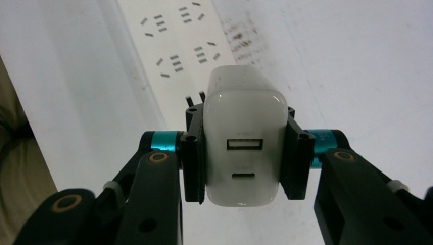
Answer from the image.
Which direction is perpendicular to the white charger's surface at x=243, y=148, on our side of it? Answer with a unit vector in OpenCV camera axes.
(0.02, 0.33, -0.94)
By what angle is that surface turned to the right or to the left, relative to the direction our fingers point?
1° right.
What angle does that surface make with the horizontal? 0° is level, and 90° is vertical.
20°.
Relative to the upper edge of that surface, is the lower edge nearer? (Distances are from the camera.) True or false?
False.
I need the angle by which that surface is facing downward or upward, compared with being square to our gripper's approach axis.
1° down.
